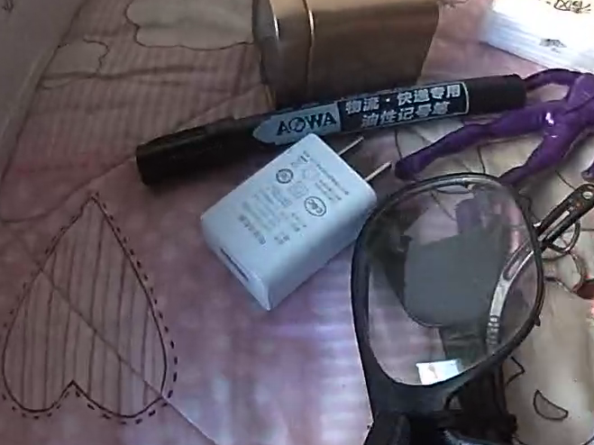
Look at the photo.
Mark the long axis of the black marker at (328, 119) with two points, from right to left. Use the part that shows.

(525, 89) and (136, 166)

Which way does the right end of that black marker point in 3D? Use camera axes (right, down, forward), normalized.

[0.97, -0.24, 0.11]

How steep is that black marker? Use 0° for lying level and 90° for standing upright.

0°

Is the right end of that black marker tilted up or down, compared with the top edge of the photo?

up

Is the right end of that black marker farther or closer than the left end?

farther

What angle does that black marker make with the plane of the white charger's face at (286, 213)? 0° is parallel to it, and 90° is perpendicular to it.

0°

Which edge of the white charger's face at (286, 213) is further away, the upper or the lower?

upper

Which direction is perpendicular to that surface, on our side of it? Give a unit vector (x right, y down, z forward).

[-0.02, -0.46, -0.89]

